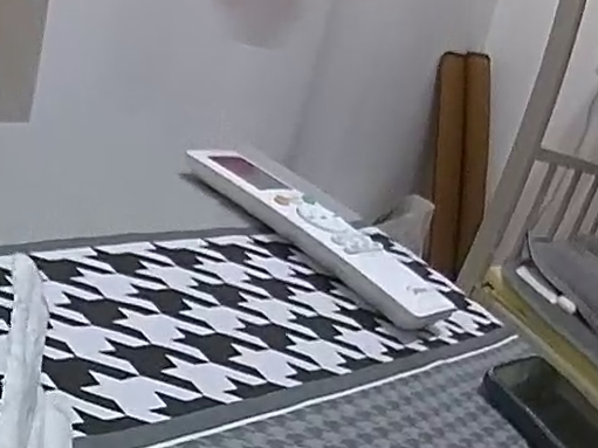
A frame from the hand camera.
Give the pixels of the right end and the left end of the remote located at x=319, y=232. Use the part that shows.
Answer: x=439, y=328 and x=191, y=145
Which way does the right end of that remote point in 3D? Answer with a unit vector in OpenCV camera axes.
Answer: x=0.70, y=0.48, z=-0.53
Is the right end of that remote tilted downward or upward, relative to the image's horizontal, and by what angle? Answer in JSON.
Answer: {"direction": "down", "degrees": 36}
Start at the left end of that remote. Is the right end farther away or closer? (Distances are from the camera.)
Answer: Closer
